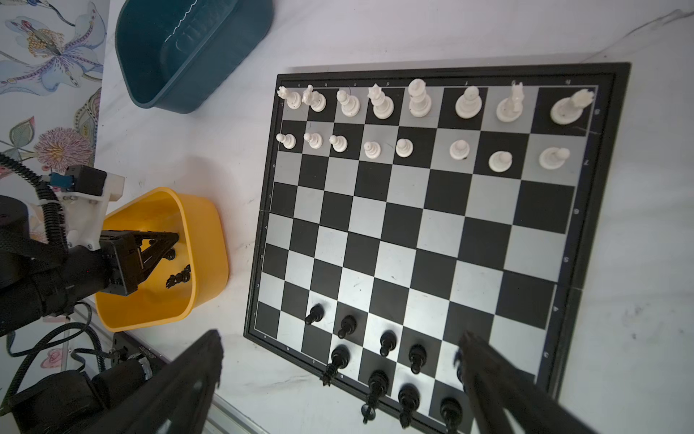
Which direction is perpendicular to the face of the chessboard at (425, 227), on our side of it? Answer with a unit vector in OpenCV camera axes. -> [-0.37, 0.04, -0.93]
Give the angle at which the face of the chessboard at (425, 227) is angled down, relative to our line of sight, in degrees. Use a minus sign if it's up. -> 4
